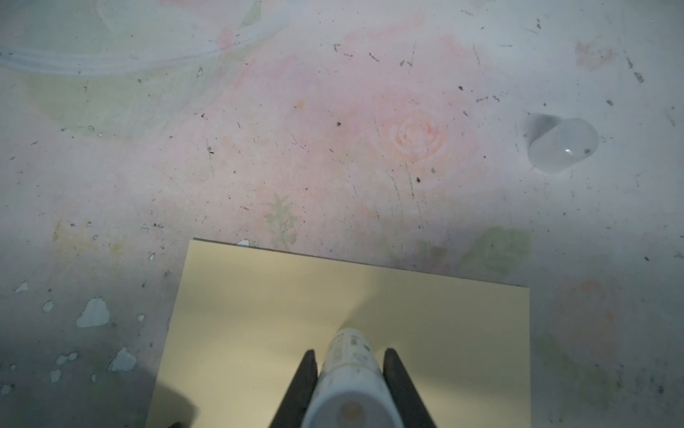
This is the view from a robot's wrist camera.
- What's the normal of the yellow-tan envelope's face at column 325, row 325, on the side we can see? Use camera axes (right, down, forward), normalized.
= (-0.04, -0.24, -0.97)
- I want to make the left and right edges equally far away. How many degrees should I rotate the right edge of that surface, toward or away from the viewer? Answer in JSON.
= {"turn": "away", "degrees": 6}
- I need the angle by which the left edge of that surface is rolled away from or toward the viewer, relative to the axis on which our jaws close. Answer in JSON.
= {"direction": "away", "degrees": 2}
